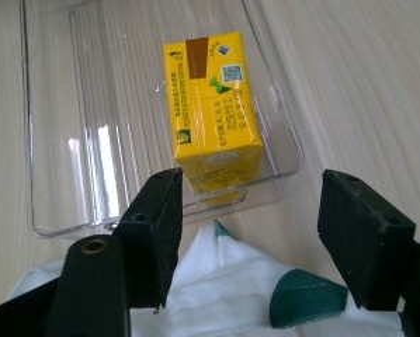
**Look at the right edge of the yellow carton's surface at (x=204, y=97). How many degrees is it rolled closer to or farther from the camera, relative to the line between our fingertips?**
Closer by 4°.

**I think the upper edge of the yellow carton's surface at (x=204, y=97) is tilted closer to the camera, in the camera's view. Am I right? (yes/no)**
No.

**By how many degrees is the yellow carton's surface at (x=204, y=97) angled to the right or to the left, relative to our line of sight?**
Left by 8°.

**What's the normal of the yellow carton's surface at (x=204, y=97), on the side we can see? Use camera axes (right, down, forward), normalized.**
[-0.10, -0.31, -0.95]

